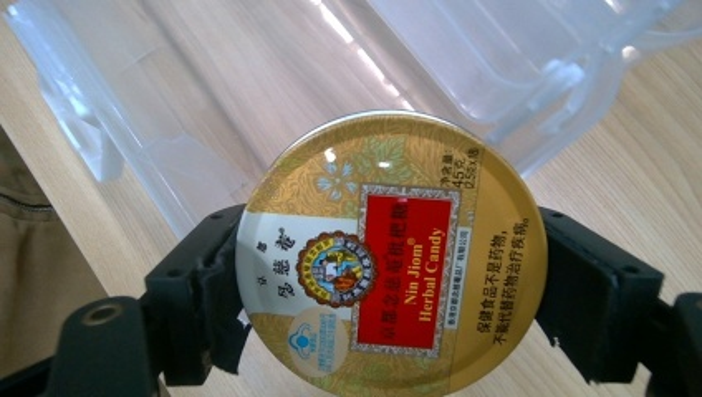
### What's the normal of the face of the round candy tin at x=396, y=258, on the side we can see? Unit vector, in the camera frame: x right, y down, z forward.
(-0.06, 0.17, -0.98)

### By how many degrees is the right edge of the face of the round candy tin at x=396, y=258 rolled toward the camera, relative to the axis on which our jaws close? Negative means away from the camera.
4

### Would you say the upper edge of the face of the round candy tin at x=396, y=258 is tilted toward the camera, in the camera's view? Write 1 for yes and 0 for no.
1

